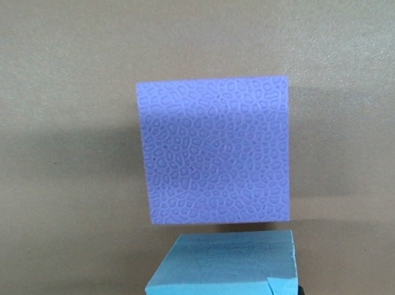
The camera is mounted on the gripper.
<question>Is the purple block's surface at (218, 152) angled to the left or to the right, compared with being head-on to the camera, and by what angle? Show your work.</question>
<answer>Normal (right, down, forward): [-0.23, 0.13, -0.97]
Result: To the left by 10 deg</answer>
